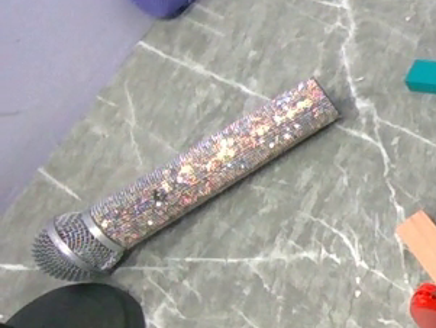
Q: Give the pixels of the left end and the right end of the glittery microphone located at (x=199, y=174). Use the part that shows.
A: (x=44, y=271) and (x=325, y=94)
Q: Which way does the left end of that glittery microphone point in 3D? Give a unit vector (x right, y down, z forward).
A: x=-0.80, y=0.59, z=0.11
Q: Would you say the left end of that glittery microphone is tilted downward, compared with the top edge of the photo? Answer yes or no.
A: Yes.
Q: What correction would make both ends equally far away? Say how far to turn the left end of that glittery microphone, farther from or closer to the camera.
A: Turn it closer to the camera by 8°.
